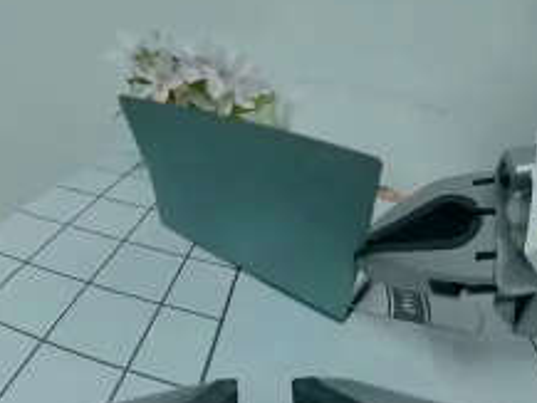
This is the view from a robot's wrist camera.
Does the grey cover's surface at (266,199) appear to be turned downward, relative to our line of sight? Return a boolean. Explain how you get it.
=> Normal (right, down, forward): x=-0.51, y=0.45, z=-0.73
Result: True
